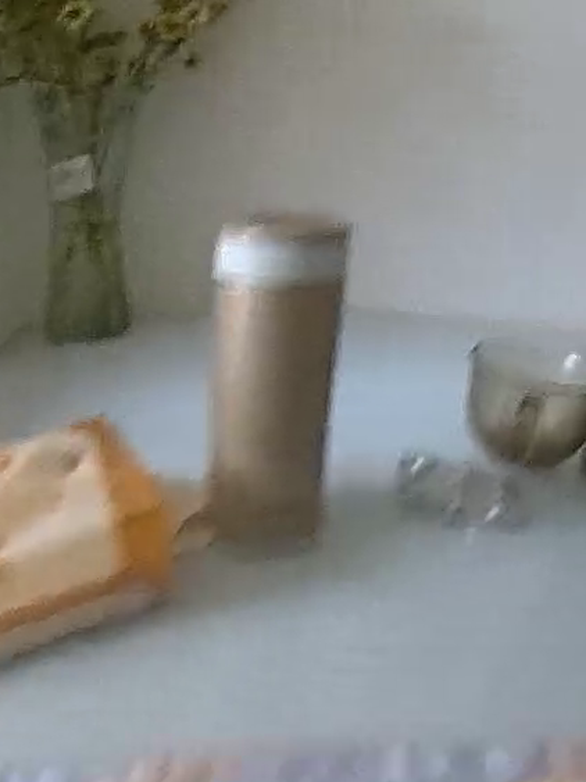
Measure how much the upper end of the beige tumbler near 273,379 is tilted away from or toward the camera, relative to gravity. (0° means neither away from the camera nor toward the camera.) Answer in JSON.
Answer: {"direction": "toward", "degrees": 1}
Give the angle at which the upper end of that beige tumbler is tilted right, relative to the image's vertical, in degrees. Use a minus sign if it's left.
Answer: 5
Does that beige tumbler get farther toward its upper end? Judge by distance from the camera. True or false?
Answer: false
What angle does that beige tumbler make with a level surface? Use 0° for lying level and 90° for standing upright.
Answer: 89°
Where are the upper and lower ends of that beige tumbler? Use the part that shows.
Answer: 289,214 and 262,546
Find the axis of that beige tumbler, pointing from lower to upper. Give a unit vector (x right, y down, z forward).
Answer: [0.06, -0.93, -0.37]
